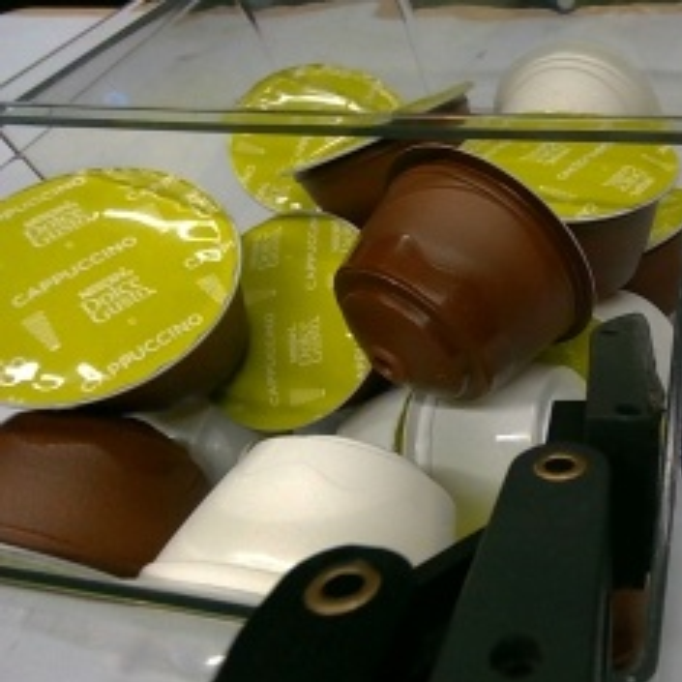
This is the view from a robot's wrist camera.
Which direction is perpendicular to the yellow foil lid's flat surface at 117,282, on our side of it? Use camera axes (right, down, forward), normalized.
[-0.24, -0.38, -0.89]
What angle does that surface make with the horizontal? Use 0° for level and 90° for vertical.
21°.
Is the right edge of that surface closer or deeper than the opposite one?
Closer.
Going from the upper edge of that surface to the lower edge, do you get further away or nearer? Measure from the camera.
Nearer.
